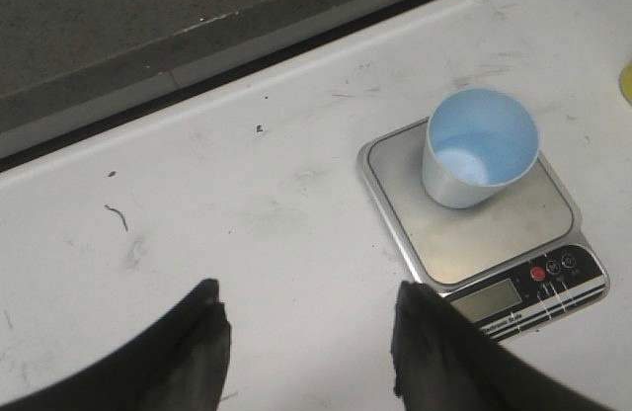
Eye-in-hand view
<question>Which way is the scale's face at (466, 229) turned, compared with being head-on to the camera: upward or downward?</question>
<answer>upward</answer>
